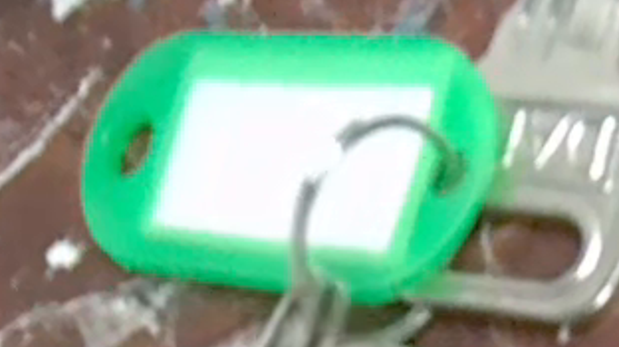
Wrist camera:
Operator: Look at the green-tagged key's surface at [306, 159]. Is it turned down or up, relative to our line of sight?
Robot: up
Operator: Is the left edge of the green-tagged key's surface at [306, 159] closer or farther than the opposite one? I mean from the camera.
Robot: farther
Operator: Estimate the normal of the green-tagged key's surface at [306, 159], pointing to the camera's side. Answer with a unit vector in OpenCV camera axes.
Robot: (-0.54, -0.43, -0.72)
